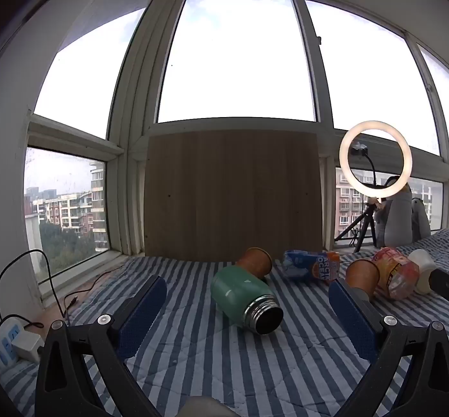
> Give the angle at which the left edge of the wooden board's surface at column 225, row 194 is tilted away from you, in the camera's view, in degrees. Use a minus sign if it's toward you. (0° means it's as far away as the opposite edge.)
4
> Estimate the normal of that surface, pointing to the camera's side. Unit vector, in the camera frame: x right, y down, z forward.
(-0.07, -0.06, -1.00)
